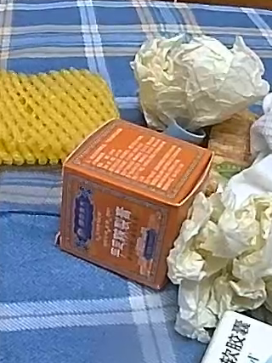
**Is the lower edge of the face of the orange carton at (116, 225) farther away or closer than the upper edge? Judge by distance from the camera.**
farther away

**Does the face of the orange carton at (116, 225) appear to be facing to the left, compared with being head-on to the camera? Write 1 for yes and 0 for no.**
1

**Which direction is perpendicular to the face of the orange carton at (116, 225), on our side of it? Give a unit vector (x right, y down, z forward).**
[-0.41, 0.48, -0.77]

